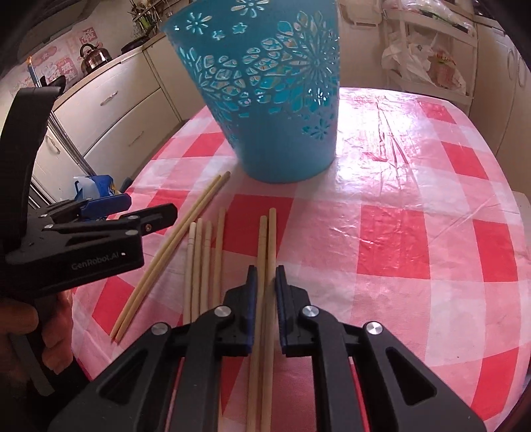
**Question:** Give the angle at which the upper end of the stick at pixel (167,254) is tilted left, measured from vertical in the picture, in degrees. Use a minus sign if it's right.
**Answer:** -33

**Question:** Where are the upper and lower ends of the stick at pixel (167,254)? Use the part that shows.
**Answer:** (229,171) and (117,341)

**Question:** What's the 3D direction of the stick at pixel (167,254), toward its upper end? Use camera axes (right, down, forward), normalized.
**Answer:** [0.46, -0.77, 0.45]

